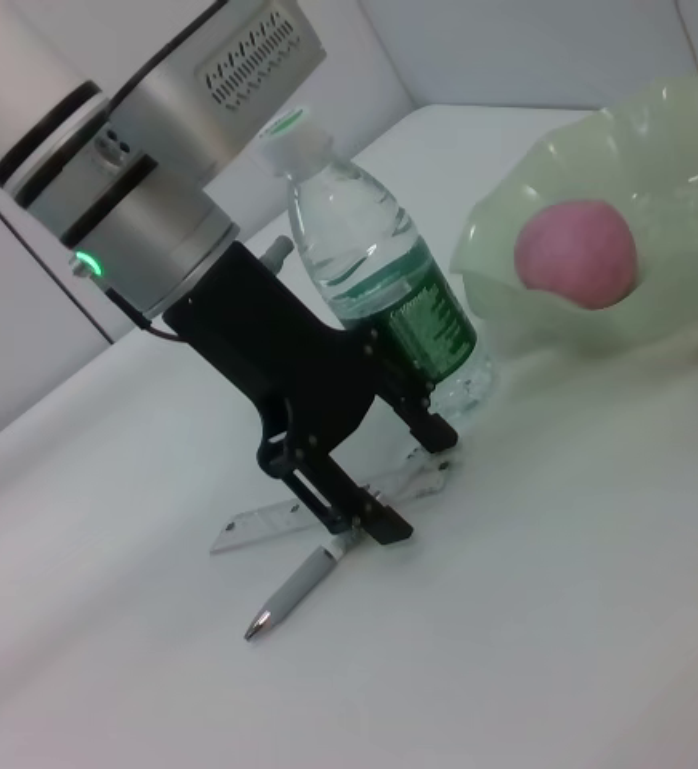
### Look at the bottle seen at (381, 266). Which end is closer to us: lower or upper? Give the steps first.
Ends: upper (272, 123); lower (483, 401)
Axis, lower to upper (right, down, forward): (-0.60, -0.74, -0.31)
Result: the upper end

